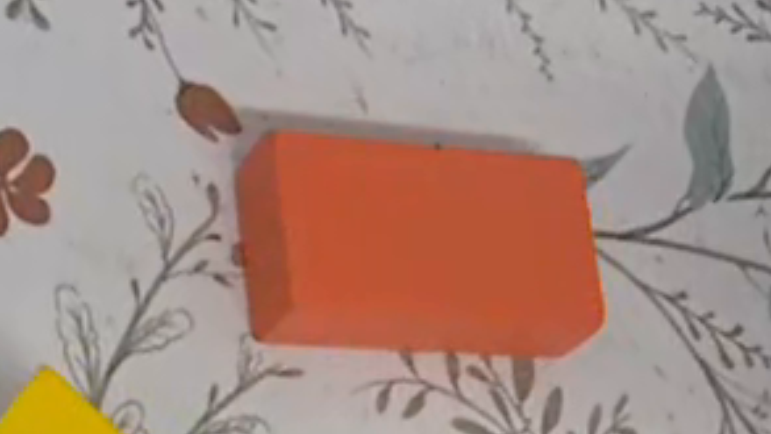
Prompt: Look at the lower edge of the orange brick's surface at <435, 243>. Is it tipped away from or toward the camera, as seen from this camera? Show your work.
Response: Normal (right, down, forward): [0.46, -0.42, -0.78]
Result: Toward

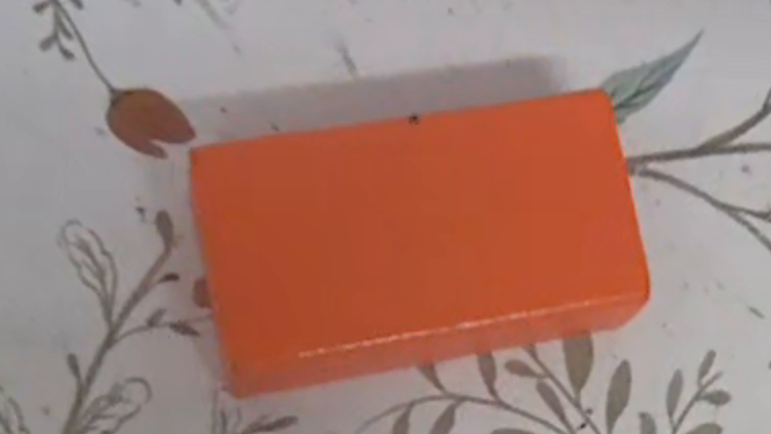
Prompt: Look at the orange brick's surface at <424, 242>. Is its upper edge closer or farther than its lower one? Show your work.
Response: Normal (right, down, forward): [0.14, -0.33, -0.93]
Result: Farther

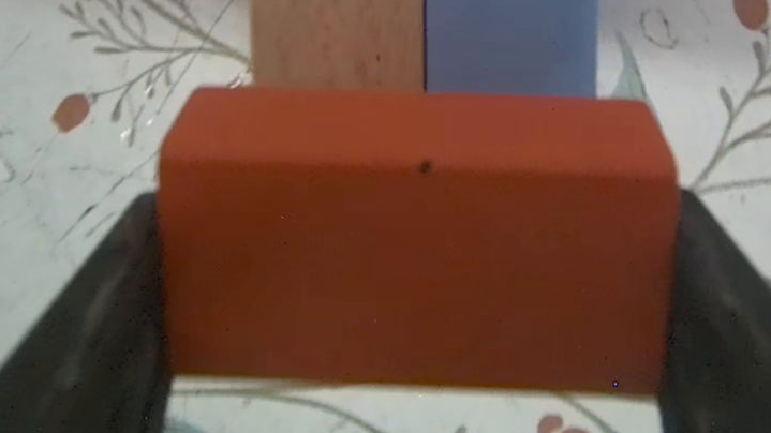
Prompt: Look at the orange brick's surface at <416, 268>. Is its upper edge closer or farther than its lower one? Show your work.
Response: Normal (right, down, forward): [-0.07, 0.60, -0.80]
Result: Closer

